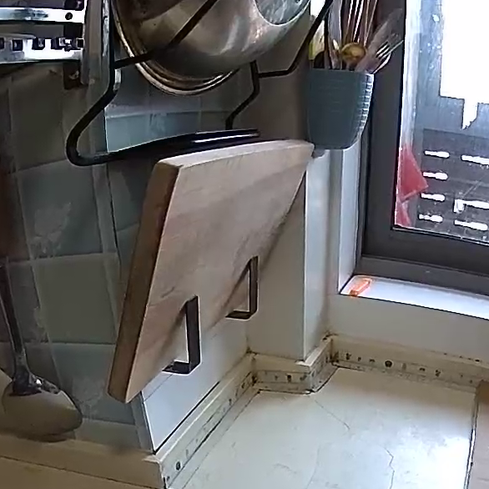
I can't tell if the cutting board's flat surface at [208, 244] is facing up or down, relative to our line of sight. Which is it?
down

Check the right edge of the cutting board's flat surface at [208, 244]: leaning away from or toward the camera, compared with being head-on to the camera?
away

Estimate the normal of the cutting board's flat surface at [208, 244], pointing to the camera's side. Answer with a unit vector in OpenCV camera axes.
(0.86, 0.40, -0.31)

